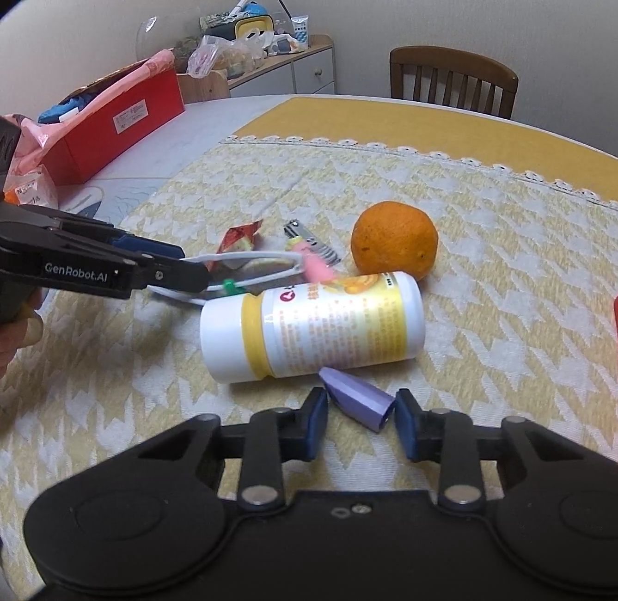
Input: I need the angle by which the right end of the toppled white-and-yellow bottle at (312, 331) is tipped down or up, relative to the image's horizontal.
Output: up by 10 degrees
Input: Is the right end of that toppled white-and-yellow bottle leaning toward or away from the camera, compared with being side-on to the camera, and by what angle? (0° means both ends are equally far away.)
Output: toward the camera by 5 degrees
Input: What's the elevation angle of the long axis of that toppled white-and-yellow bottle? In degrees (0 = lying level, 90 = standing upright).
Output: 1 degree
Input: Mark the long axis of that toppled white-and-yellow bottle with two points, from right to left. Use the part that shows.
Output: (423, 310) and (201, 351)
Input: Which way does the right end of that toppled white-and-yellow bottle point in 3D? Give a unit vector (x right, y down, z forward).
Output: x=0.98, y=-0.18, z=-0.07
